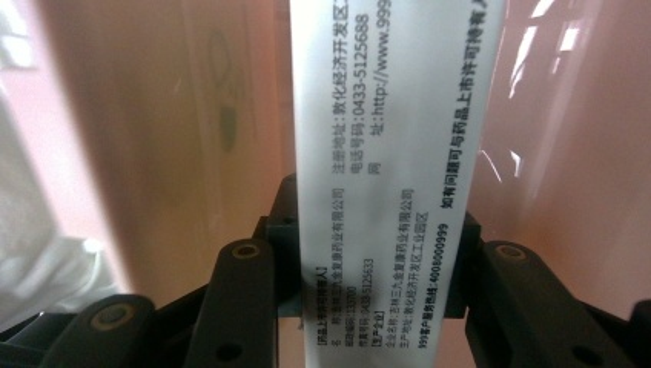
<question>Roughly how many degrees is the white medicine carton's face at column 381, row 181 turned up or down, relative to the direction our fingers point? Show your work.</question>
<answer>Normal (right, down, forward): (-0.05, 0.43, -0.90)
Fingers: (-0.01, -0.31, 0.95)
Result: 7° down</answer>
